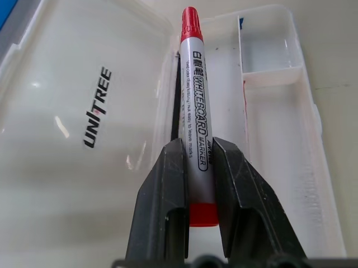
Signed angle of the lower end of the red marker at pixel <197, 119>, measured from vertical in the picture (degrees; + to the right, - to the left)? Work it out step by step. Ends: lower <203, 226>; upper <190, 6>
Result: 3
